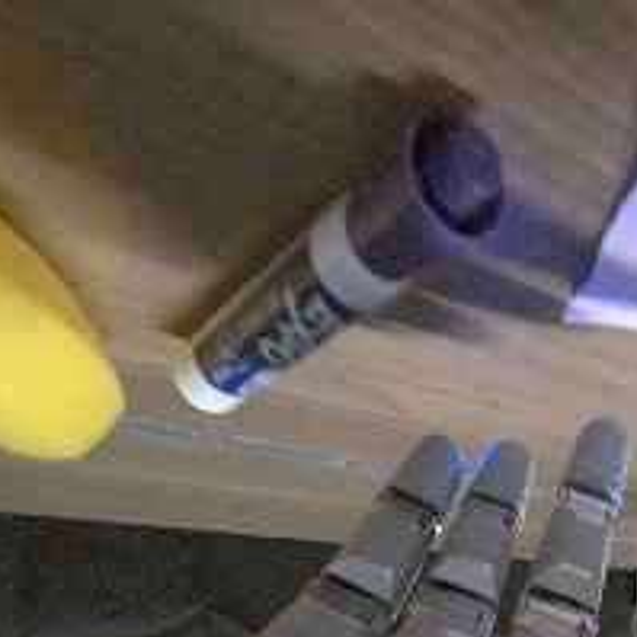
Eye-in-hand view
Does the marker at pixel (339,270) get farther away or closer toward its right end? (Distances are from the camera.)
closer
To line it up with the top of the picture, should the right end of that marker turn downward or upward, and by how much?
turn it down by 38°
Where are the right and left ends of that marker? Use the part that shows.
(496,149) and (180,391)
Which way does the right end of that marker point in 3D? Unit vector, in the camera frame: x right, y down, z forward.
(0.48, -0.32, -0.82)
